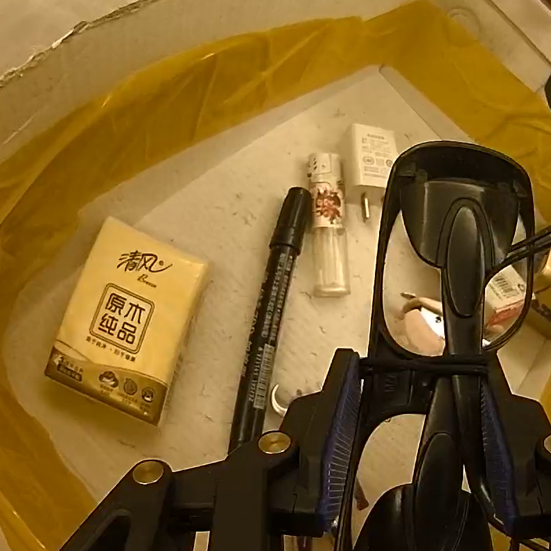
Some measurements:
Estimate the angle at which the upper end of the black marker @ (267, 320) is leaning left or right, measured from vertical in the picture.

Right by 12 deg

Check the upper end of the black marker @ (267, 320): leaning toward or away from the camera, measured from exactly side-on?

Away

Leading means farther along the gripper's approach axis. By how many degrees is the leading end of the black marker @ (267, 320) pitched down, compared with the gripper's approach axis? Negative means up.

-48

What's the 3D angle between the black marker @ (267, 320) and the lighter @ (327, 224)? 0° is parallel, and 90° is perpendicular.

17 deg

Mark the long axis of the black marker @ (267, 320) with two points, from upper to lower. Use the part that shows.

(301, 186) and (242, 455)

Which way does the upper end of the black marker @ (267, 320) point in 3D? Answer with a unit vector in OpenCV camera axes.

(0.23, -0.91, 0.35)

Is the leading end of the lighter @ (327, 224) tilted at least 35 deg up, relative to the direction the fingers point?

Yes

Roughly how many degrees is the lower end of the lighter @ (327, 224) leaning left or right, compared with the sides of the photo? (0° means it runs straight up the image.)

Right by 4 deg

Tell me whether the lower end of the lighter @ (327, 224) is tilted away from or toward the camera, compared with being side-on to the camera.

Toward

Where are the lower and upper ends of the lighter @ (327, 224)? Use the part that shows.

(332, 297) and (323, 151)

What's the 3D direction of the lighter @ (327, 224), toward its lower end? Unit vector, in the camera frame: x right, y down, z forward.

(0.04, 0.97, -0.23)

